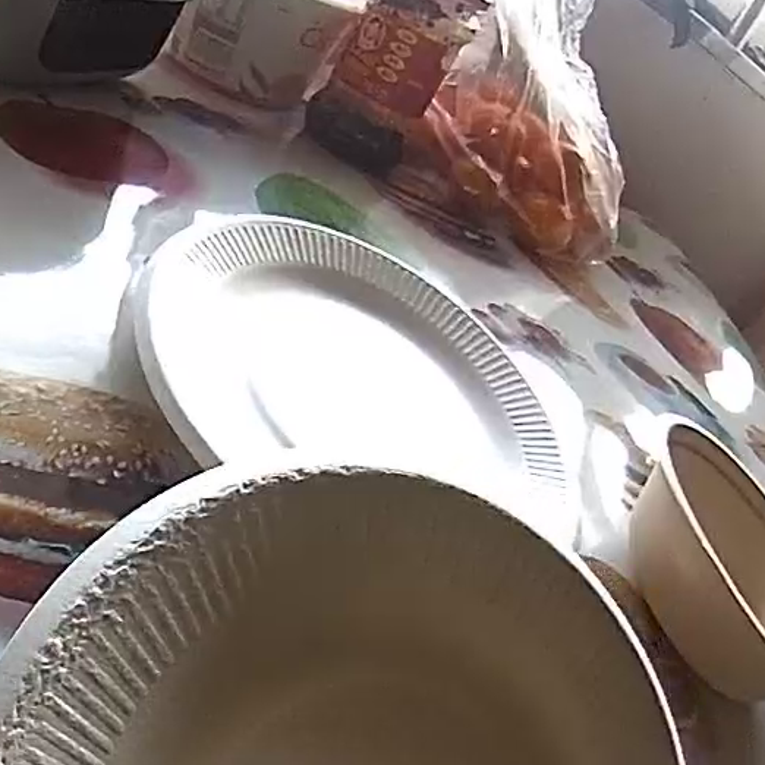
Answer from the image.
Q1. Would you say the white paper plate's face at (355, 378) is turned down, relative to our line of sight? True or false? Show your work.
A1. Normal (right, down, forward): (0.53, -0.64, -0.56)
Result: False.

